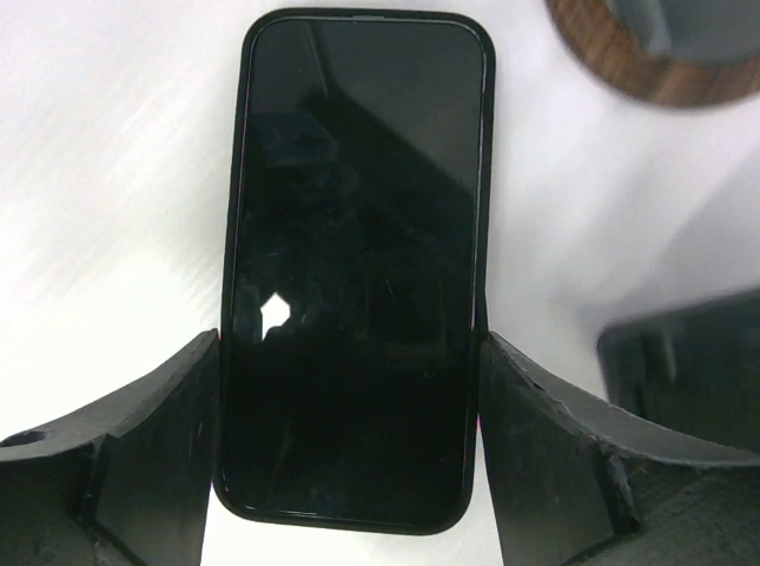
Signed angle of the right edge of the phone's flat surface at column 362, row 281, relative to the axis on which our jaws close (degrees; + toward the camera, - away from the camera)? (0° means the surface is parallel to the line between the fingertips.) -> 3
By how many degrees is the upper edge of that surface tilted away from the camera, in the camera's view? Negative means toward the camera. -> 1
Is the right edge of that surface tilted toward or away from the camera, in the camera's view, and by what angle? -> 2 deg toward the camera.
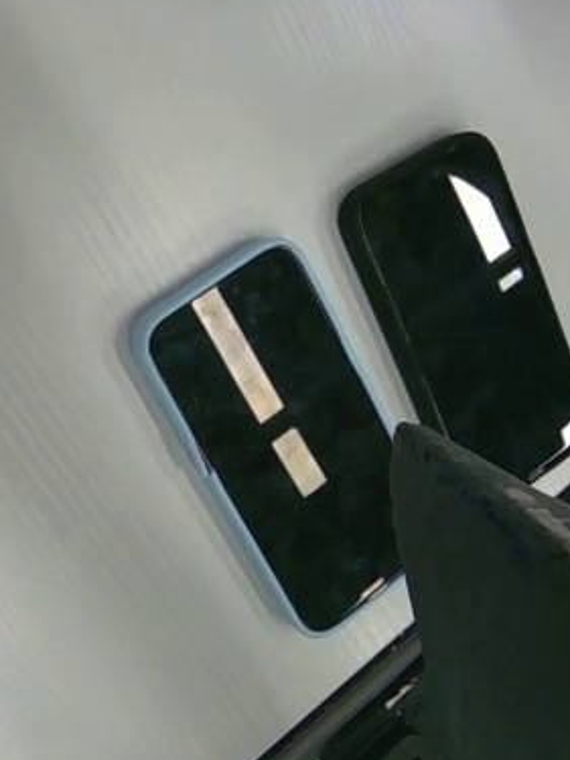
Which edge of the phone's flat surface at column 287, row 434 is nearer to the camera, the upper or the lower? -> The upper edge.
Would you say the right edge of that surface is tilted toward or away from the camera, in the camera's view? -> Away from the camera.
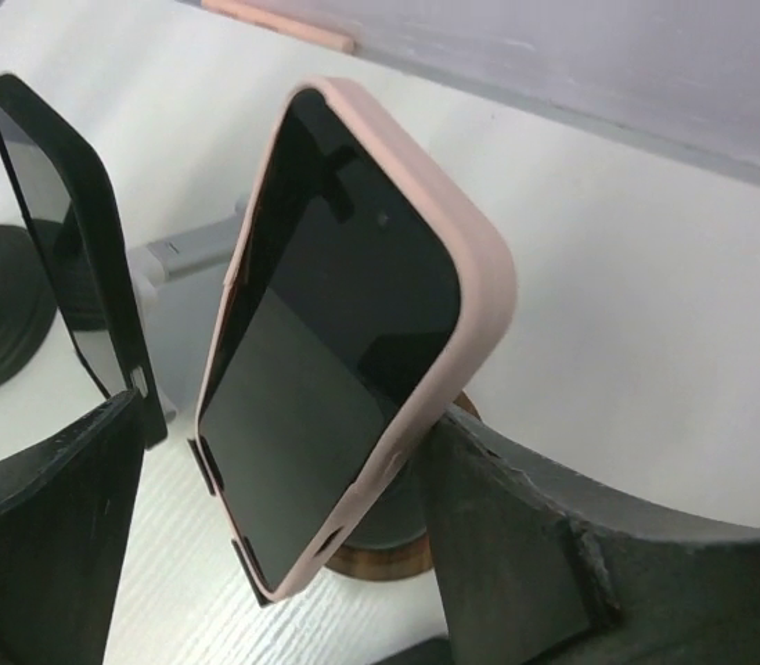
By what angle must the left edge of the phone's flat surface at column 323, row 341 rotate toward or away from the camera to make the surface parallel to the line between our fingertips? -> Turn it 58 deg toward the camera.
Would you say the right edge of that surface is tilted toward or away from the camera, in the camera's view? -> Toward the camera.
